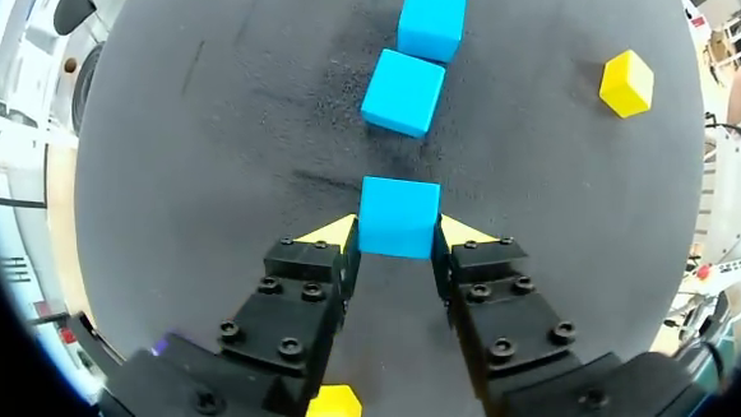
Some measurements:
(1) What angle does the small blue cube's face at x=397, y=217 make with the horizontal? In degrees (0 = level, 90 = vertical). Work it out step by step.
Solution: Normal (right, down, forward): [-0.12, 0.06, -0.99]
Up: [-0.07, 0.15, -0.99]
Result: 6 degrees
